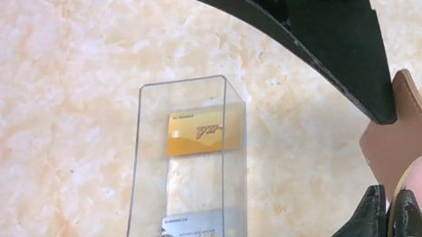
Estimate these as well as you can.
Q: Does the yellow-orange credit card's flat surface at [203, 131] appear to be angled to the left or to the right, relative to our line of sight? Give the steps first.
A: Normal (right, down, forward): [-0.40, -0.41, -0.82]
Result: left
